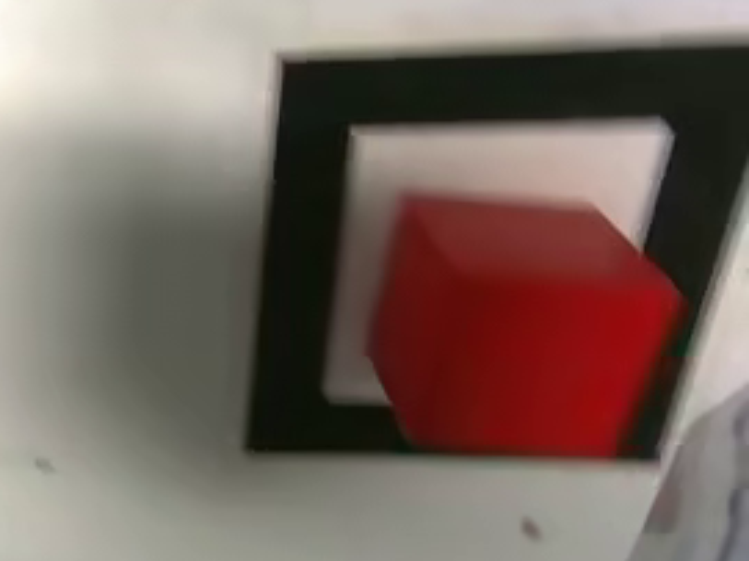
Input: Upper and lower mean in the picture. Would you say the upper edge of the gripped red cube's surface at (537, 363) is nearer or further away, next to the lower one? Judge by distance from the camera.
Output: Nearer.
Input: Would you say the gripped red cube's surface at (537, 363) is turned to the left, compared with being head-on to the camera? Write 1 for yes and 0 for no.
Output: 0
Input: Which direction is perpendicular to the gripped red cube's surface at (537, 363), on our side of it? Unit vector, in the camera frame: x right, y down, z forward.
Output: (0.20, 0.46, -0.86)
